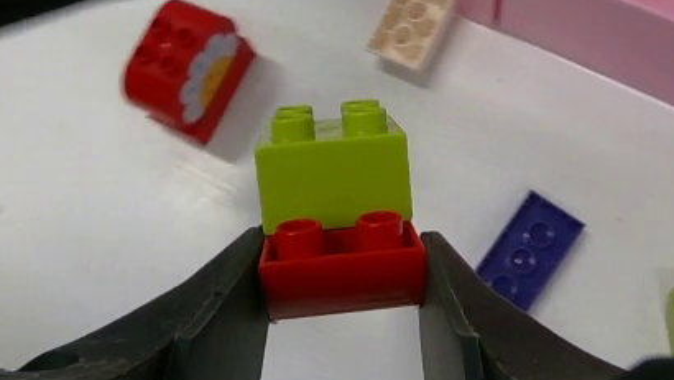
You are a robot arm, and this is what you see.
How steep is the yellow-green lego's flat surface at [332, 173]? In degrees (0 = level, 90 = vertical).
28 degrees
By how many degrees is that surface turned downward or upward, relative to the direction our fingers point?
up by 40 degrees
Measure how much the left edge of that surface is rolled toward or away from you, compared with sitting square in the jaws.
toward by 5 degrees
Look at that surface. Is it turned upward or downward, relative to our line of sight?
down
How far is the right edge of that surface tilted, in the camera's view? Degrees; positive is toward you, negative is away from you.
-1
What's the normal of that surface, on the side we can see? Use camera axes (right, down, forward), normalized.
(0.02, 0.21, -0.98)
